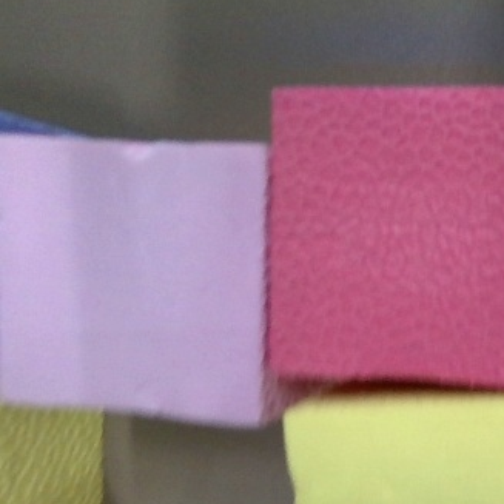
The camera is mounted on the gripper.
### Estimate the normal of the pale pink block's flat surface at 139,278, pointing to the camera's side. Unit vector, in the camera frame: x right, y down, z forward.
(-0.46, -0.03, -0.89)

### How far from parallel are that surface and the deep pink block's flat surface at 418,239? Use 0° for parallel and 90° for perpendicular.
3 degrees.

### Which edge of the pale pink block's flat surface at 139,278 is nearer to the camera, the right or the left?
The right edge.

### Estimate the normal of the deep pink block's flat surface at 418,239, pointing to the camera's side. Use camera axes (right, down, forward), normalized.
(-0.42, 0.01, -0.91)

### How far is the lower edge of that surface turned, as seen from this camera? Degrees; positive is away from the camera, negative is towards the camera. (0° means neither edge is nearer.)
-1

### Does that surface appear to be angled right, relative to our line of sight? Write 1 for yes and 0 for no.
0

